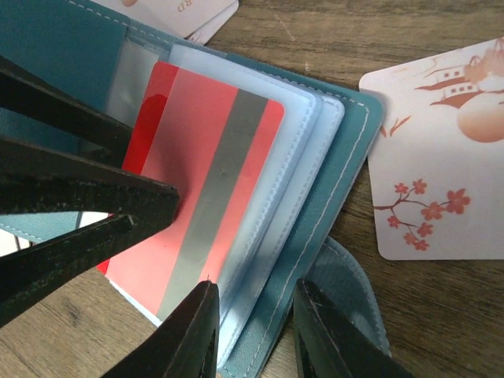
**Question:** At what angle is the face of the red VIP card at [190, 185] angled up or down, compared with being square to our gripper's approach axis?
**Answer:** up by 25°

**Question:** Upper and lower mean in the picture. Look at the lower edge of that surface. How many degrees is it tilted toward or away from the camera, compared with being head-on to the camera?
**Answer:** toward by 1°

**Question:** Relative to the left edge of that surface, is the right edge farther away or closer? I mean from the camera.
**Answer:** closer

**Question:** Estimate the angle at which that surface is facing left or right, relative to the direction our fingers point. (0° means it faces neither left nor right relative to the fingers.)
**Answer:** left by 28°

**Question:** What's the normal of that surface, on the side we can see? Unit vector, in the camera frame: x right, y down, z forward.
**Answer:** x=-0.44, y=0.00, z=-0.90

